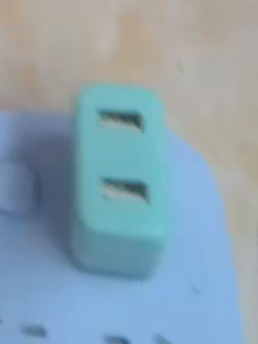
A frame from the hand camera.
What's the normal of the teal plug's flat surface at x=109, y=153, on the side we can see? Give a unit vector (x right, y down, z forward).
(0.02, -0.23, -0.97)
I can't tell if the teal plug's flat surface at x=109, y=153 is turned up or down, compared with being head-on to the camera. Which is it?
Up.
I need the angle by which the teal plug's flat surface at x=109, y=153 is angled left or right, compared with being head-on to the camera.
0°.
